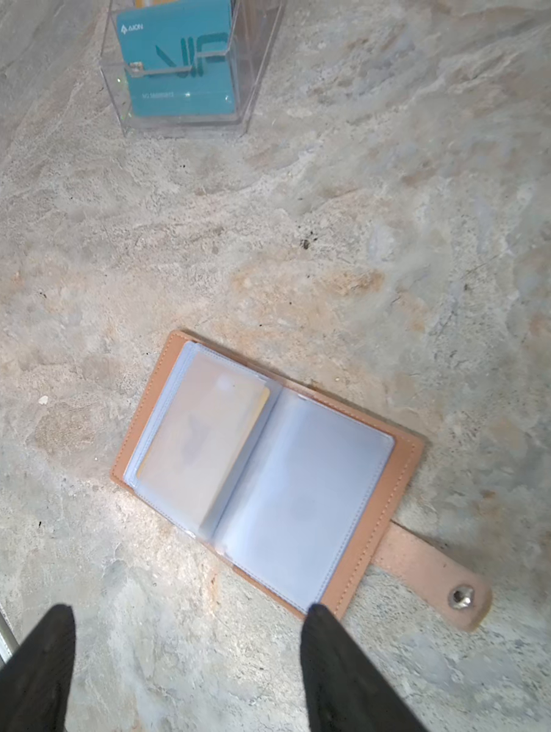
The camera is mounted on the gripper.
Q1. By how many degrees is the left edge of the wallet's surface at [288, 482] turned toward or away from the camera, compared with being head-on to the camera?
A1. 8° away

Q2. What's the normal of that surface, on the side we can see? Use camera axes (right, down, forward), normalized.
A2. x=-0.17, y=-0.23, z=-0.96

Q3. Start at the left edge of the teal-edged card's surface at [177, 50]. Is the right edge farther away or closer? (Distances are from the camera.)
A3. closer

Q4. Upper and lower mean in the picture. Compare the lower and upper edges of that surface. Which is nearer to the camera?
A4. upper

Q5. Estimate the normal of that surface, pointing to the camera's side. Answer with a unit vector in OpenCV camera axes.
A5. x=-0.36, y=0.62, z=-0.70

